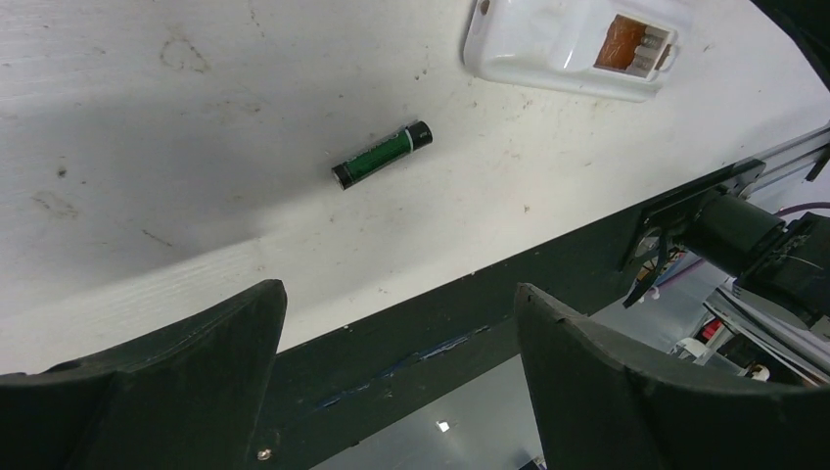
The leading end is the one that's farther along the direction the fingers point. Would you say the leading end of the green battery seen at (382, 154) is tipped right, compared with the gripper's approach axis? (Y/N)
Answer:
Y
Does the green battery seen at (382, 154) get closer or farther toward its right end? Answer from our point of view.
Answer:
farther
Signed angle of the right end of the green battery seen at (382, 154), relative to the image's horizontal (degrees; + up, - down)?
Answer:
30
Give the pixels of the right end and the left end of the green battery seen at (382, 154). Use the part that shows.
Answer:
(428, 128) and (336, 181)
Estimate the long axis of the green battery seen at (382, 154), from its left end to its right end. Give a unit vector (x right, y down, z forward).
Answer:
[0.82, -0.52, 0.23]
